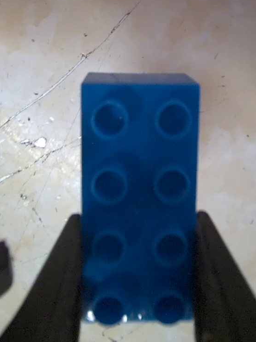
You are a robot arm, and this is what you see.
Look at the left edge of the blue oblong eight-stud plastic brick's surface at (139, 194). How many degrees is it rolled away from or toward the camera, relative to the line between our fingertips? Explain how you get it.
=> Normal (right, down, forward): x=0.01, y=0.37, z=-0.93
Line between the fingertips: x=1.00, y=0.01, z=0.00
Result: 1 deg toward the camera
